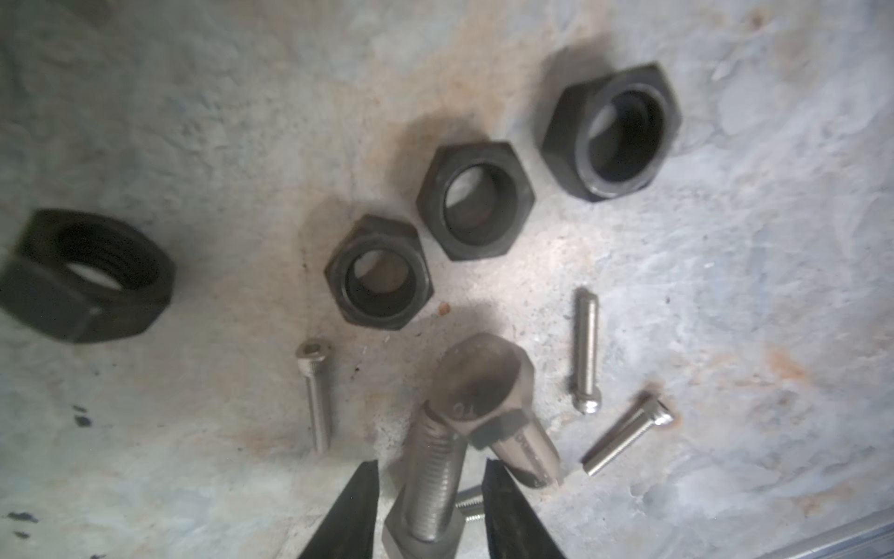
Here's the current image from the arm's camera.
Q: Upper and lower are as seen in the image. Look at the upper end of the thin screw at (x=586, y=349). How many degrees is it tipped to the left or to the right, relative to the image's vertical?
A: 0 degrees.
